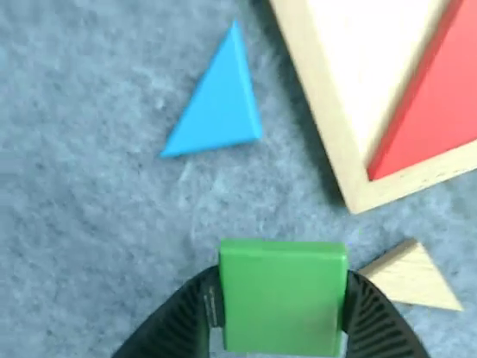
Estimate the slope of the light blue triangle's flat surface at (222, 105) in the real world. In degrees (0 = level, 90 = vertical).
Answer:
1 deg.
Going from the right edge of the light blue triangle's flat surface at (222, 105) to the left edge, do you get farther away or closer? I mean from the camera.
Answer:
Farther away.
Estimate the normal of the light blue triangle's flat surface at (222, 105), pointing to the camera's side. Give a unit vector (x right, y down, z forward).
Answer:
[-0.12, 0.27, -0.96]
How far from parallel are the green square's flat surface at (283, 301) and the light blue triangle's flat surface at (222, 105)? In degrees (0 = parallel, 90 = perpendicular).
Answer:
5 deg.
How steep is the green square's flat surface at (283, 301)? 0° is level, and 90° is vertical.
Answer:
6 deg.
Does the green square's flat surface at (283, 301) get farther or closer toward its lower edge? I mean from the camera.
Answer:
Farther.
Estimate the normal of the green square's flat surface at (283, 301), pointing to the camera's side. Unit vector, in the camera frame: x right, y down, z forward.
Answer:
[-0.19, 0.31, -0.93]
